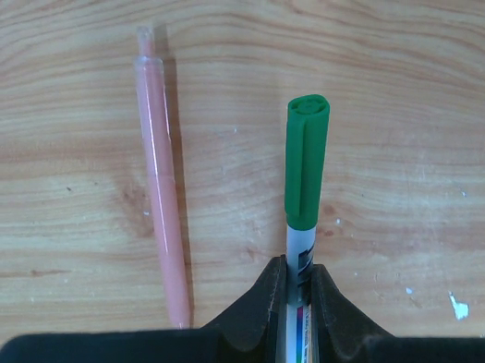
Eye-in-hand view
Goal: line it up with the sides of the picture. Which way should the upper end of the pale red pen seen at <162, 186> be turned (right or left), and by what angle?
turn it right by 8°
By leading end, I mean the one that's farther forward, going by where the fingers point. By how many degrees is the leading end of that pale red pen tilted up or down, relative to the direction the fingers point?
up by 59°
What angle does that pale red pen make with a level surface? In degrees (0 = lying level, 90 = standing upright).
3°
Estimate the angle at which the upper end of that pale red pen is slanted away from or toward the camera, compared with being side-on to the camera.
toward by 13°
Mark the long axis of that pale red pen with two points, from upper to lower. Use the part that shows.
<142, 28> and <181, 328>
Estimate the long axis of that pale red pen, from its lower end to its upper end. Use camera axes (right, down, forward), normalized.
(-0.05, -0.98, -0.20)
